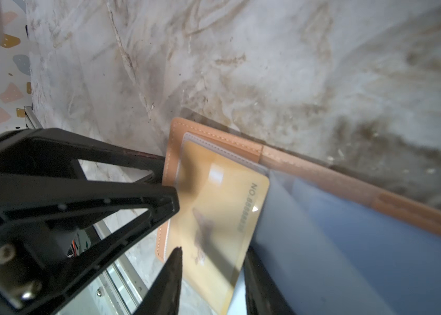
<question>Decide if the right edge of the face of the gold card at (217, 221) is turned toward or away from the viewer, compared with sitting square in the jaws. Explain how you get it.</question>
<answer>Normal (right, down, forward): x=-0.53, y=0.12, z=-0.84
Line between the fingertips: x=1.00, y=0.00, z=0.05
Result: toward the viewer</answer>
